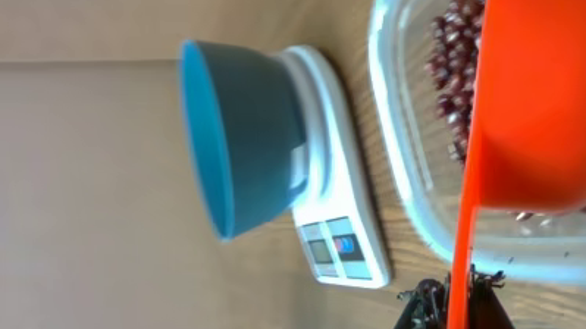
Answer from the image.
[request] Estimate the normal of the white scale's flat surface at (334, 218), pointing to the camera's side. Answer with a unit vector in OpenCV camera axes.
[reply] (-0.91, 0.26, -0.32)
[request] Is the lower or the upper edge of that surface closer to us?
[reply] Upper.
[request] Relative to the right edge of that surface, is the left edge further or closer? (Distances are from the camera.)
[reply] Further.
